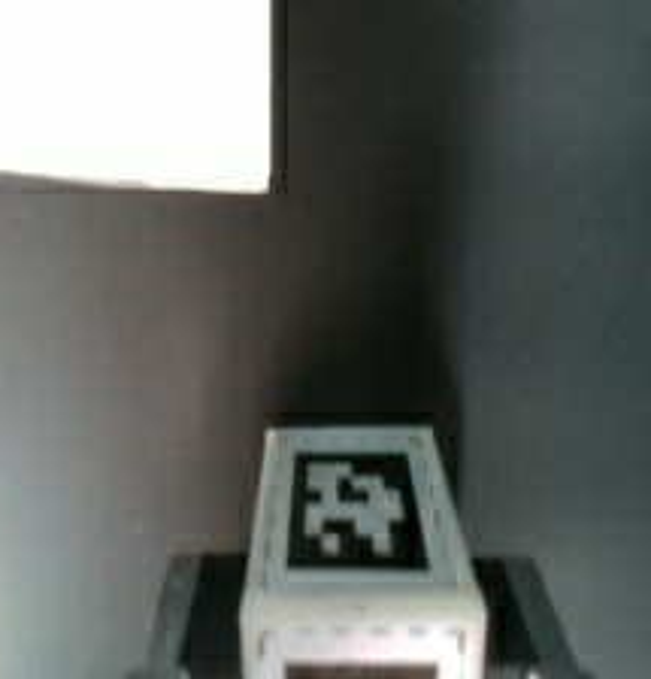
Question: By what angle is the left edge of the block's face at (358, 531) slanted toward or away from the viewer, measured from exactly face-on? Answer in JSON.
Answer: {"direction": "toward", "degrees": 4}

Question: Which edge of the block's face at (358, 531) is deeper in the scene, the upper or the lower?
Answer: upper

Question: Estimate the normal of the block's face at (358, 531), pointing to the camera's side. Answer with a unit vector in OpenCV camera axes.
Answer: x=0.01, y=-0.93, z=-0.36

